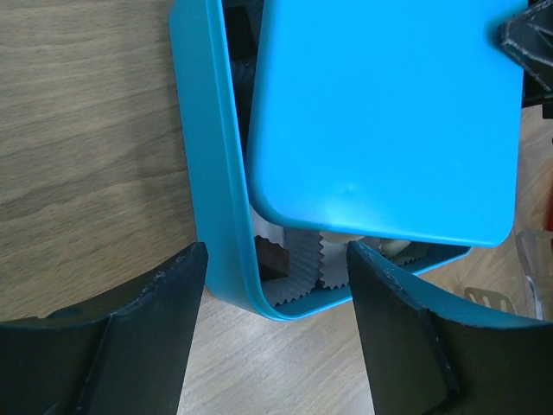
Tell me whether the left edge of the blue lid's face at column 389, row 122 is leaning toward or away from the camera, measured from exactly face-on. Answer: Toward
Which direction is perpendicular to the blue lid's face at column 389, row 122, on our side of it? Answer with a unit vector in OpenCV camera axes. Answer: [0.42, -0.01, -0.91]
